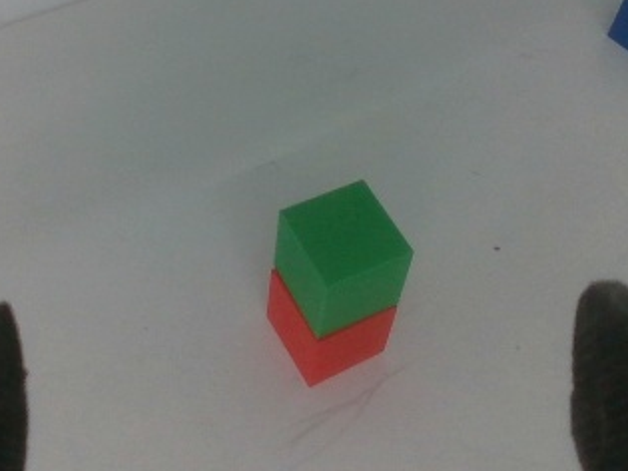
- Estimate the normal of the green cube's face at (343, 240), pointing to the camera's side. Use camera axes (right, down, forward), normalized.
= [0.04, -0.59, -0.81]
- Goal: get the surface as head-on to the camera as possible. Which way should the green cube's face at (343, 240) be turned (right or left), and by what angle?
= Turn it 5° left.
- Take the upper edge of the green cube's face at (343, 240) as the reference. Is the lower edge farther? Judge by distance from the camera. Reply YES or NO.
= NO
